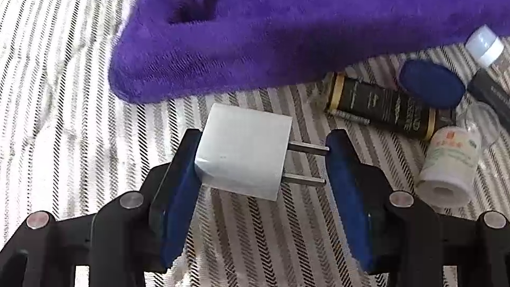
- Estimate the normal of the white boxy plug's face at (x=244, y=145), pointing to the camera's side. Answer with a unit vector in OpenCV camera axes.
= (0.01, -0.32, -0.95)
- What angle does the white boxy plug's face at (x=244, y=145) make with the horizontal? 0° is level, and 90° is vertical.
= 3 degrees
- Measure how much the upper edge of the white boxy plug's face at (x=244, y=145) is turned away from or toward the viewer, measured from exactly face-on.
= 18 degrees away
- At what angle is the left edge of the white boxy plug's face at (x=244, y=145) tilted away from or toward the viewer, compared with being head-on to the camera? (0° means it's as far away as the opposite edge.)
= 1 degree away
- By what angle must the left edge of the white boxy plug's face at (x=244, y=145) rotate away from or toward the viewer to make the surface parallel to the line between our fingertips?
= Turn it 1 degree away from the viewer
